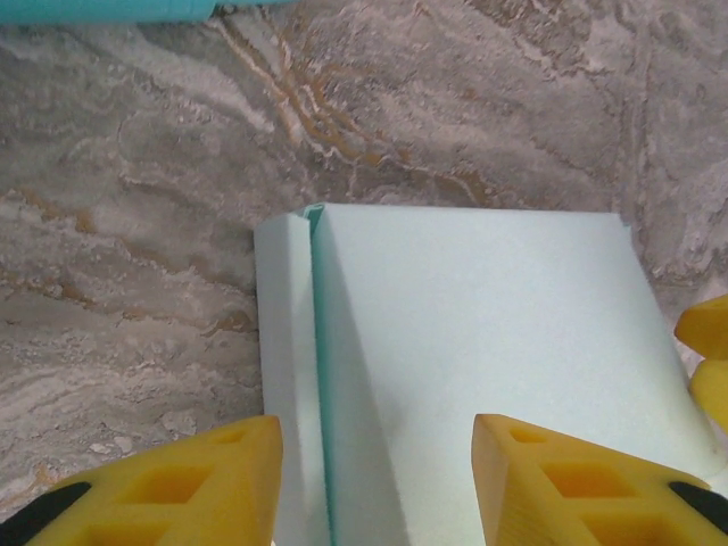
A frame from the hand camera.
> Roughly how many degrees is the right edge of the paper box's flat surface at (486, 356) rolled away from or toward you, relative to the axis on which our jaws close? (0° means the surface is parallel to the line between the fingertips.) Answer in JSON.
{"direction": "away", "degrees": 29}
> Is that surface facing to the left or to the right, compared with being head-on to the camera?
right
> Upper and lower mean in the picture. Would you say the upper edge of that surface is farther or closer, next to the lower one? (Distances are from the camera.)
farther
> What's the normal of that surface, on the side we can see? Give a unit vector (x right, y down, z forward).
[0.46, -0.30, -0.84]
